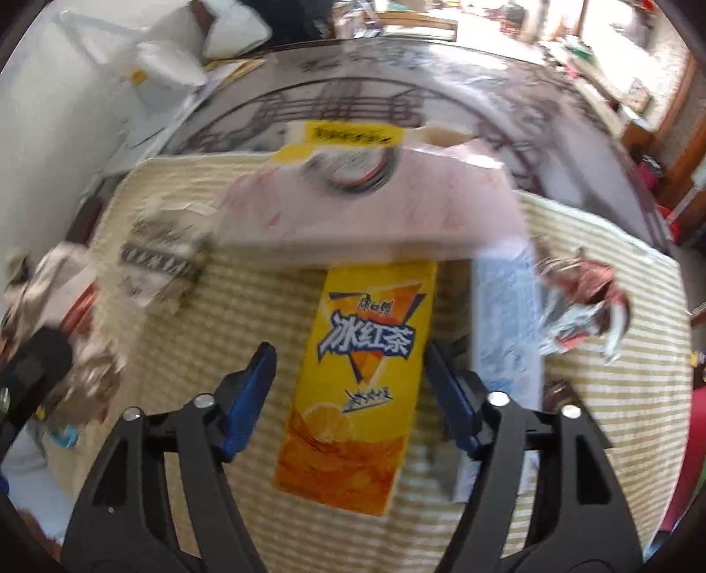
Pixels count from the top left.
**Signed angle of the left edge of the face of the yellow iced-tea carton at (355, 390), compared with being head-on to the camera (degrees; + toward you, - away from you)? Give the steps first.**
Normal (right, down, forward): x=-0.14, y=-0.36, z=-0.92
Result: -8

